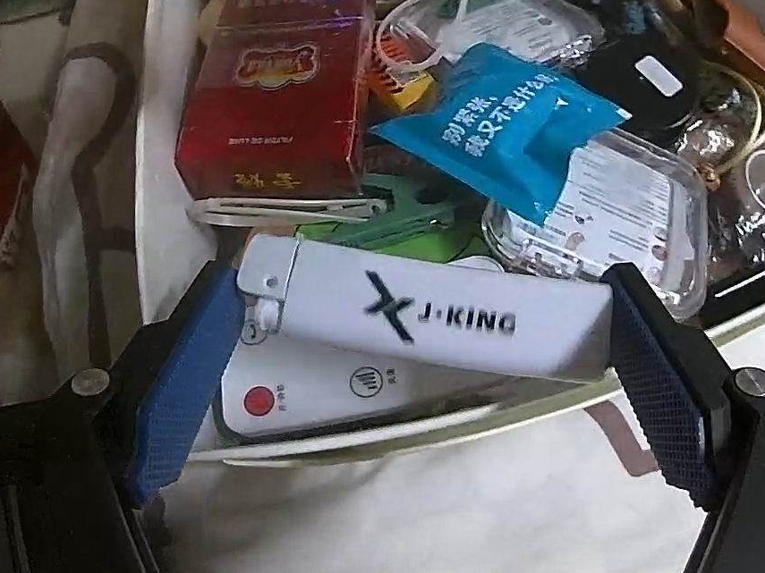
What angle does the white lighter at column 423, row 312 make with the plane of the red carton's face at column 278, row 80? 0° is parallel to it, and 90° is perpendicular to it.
2 degrees
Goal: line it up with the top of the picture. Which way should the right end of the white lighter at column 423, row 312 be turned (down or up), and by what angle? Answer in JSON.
{"turn": "up", "degrees": 10}
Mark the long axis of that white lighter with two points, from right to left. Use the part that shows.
column 612, row 337 and column 237, row 273
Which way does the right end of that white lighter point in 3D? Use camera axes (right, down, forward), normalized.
[0.97, 0.18, -0.14]
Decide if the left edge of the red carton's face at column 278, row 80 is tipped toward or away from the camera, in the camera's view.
Away
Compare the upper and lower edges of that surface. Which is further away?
The upper edge
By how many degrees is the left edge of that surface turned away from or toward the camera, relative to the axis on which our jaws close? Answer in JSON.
{"direction": "away", "degrees": 3}
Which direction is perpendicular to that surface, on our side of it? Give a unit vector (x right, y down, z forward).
[-0.12, -0.29, -0.95]
